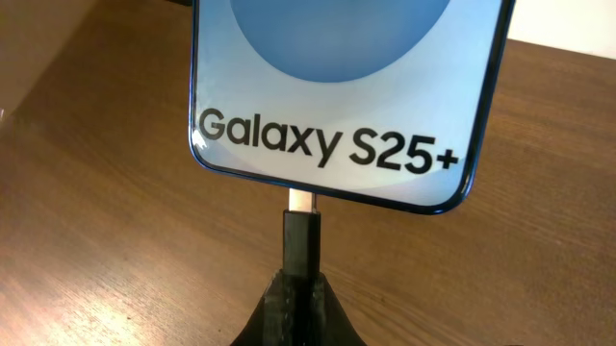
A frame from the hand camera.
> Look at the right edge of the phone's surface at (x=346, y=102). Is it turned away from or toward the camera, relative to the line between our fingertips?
toward
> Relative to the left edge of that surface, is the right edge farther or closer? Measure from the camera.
closer
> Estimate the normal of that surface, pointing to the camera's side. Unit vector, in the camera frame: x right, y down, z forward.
[-0.26, 0.17, -0.95]
